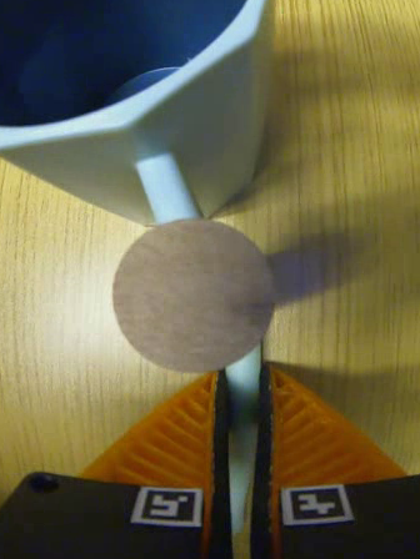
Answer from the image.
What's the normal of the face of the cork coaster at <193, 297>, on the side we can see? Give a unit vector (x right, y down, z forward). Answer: (-0.12, -0.04, -0.99)
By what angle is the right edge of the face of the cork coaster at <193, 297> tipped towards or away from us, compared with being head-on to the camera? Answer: 9° towards us
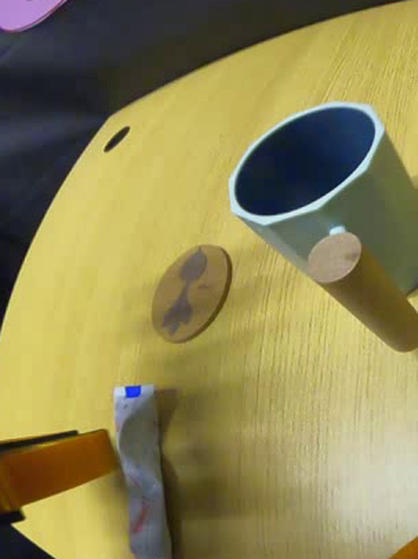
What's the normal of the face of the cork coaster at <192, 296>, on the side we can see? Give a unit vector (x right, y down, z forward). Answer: (-0.65, -0.42, -0.63)
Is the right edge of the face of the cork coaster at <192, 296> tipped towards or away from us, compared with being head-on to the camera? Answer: Towards us
